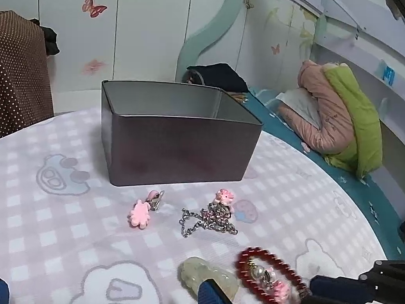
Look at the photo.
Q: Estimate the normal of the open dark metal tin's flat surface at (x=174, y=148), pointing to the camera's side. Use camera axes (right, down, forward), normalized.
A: x=0.39, y=0.56, z=-0.73
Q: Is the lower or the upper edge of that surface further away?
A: the lower edge
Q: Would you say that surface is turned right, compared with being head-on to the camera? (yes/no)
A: yes
